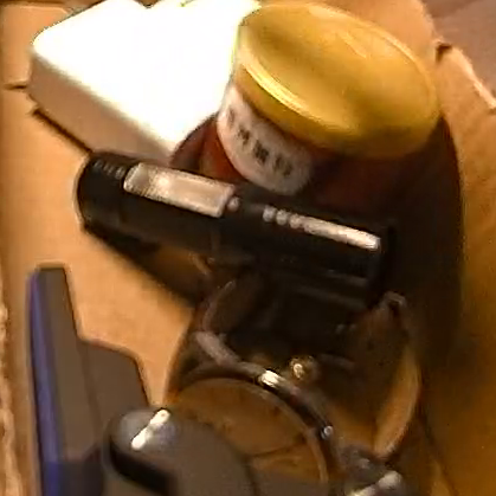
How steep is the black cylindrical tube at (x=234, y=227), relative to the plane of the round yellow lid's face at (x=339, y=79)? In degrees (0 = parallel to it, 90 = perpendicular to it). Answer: 22 deg
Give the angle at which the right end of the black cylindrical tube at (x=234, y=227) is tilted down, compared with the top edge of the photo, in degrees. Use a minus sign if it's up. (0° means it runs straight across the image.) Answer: 16
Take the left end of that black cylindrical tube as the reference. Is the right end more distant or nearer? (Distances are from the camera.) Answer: Nearer
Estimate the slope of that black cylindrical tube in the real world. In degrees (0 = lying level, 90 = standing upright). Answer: 21 deg
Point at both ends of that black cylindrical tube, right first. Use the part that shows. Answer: (x=390, y=271) and (x=78, y=181)
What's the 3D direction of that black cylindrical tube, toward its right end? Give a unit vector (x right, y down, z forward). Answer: (0.89, 0.27, -0.37)
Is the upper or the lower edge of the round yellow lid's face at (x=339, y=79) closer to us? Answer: Lower
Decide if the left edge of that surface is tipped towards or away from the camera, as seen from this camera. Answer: Towards
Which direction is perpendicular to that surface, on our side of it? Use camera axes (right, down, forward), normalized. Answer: (0.30, -0.62, -0.73)
